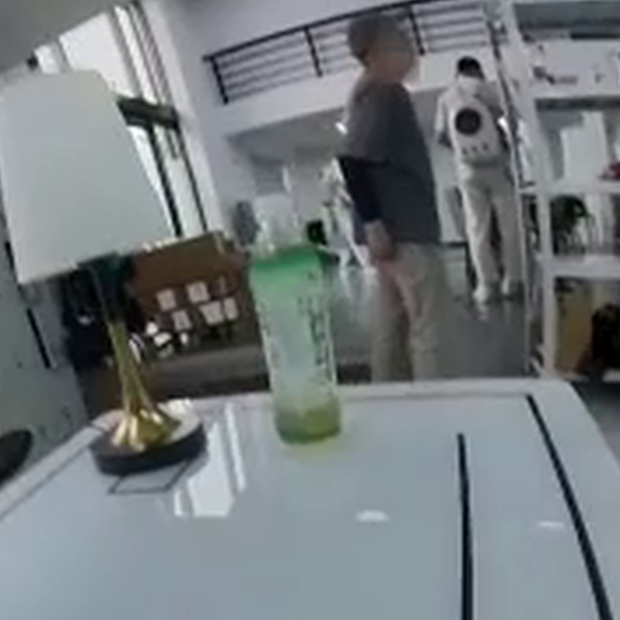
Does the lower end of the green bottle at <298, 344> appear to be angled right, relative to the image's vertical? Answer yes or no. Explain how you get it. Ends: lower <310, 441>; upper <280, 244>
Result: Yes
